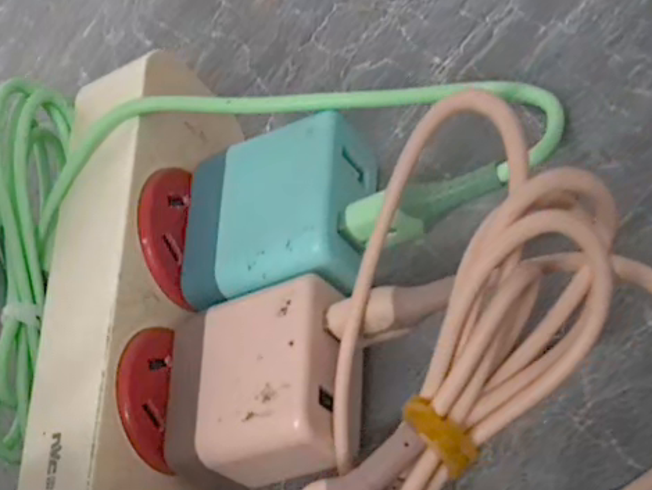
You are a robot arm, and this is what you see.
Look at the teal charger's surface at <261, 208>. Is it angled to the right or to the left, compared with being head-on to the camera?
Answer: left
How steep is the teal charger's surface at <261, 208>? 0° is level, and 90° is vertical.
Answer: 12°
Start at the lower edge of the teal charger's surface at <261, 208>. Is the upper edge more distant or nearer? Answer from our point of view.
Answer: more distant
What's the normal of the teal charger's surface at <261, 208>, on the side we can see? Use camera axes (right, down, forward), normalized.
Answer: (-0.42, -0.41, -0.81)
